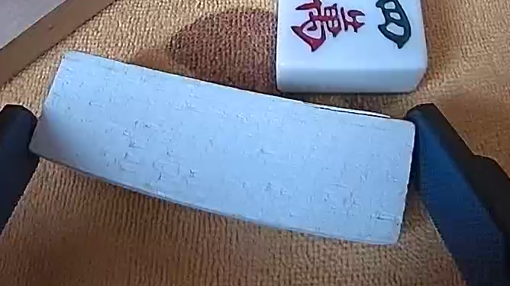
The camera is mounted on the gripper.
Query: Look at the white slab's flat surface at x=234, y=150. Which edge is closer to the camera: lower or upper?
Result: lower
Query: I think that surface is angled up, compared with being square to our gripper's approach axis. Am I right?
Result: yes
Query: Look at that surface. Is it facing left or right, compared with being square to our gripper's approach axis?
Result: left
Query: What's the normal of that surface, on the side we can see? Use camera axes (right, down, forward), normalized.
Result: [-0.05, -0.16, -0.99]
